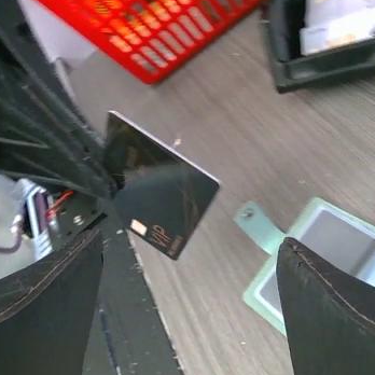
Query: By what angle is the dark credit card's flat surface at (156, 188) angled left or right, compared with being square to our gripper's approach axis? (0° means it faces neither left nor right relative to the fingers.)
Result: Left by 32°
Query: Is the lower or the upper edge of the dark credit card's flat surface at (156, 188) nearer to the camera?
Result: The upper edge
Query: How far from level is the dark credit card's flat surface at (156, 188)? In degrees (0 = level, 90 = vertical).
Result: 56°
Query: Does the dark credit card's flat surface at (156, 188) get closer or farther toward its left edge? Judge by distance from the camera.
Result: Farther
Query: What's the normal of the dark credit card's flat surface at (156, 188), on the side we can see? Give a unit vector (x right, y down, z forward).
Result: x=-0.53, y=0.49, z=-0.69
